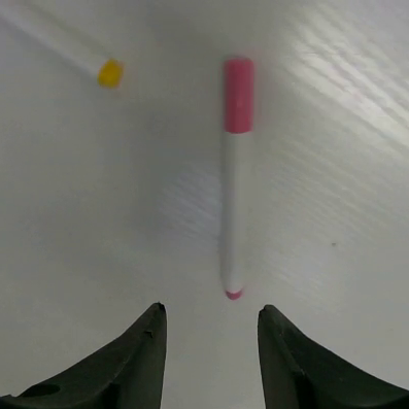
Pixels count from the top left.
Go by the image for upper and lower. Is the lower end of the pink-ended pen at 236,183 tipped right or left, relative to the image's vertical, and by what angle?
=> left by 3°
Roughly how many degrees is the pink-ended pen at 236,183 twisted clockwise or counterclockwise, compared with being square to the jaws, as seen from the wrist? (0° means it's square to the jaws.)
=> clockwise by 1°
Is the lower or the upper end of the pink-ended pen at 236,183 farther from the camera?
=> lower
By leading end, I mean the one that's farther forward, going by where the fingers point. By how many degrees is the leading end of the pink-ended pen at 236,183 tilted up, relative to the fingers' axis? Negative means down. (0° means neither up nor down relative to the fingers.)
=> 71
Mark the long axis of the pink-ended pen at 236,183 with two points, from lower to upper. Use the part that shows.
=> 231,299 and 241,58
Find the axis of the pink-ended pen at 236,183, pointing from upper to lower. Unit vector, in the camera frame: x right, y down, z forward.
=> [-0.01, 0.92, 0.39]
